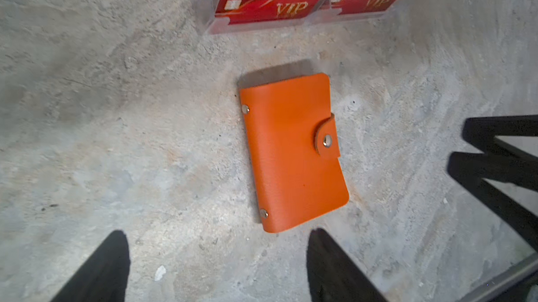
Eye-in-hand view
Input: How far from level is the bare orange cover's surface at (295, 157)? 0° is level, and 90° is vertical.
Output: 2 degrees
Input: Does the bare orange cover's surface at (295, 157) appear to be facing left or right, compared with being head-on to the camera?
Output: right
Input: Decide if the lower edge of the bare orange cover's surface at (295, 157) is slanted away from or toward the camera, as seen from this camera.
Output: away
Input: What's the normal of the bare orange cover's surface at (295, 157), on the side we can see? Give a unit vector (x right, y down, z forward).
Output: (0.52, 0.15, -0.84)
